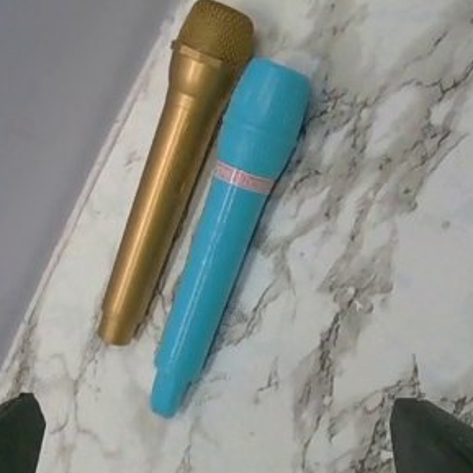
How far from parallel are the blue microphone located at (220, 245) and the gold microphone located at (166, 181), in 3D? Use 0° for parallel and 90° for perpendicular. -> 5 deg
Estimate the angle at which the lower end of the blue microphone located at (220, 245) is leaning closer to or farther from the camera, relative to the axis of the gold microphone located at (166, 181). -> 4 deg closer
